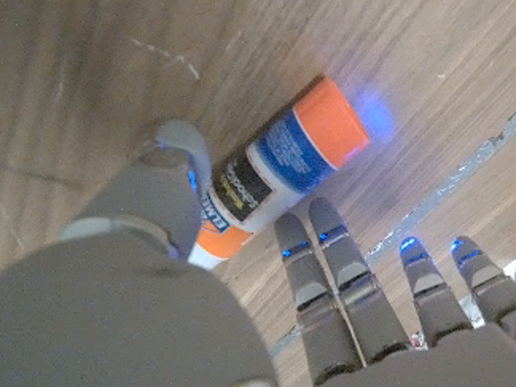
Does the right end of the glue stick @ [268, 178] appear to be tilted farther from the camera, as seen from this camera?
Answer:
no
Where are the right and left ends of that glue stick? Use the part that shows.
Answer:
[348, 103] and [185, 257]
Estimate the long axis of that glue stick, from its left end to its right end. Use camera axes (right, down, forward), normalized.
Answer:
[0.69, -0.63, -0.36]
